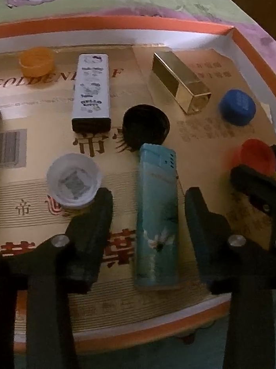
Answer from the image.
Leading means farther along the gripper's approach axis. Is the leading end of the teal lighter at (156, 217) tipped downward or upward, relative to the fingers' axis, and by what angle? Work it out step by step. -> Ends: upper (157, 143); lower (155, 289)
Axis, lower to upper (right, down, forward): [0.04, -0.93, 0.37]
Fingers: [0.04, -0.46, 0.88]
Result: 40° up
